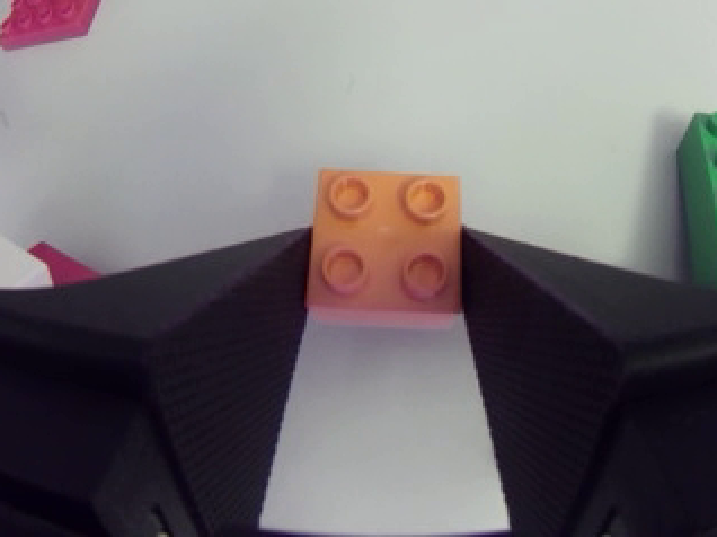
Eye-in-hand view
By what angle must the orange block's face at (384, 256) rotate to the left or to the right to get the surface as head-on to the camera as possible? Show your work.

Normal (right, down, forward): [-0.08, -0.12, -0.99]
Result: turn it 2° to the right

